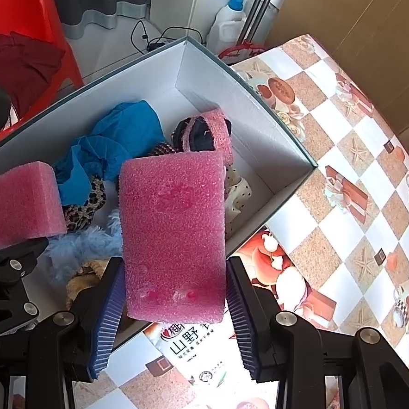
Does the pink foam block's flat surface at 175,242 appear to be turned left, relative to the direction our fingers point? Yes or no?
Yes

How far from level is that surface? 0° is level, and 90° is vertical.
23°

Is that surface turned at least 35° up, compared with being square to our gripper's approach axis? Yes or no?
No

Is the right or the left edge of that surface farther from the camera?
The left edge

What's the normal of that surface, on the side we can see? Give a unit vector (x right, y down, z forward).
[-0.10, -0.04, -0.99]

